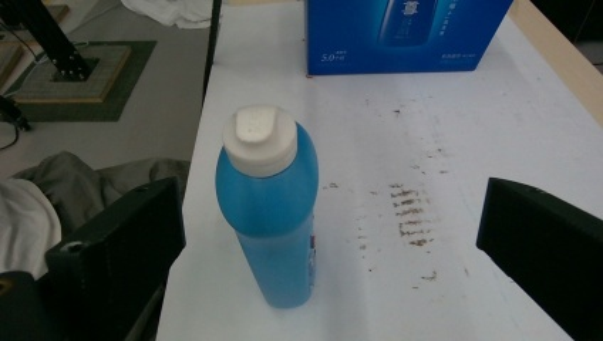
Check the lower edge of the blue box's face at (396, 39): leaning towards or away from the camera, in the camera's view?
away

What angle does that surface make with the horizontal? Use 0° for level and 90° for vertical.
90 deg

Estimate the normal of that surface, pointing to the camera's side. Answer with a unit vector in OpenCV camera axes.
[0.03, 0.81, -0.58]

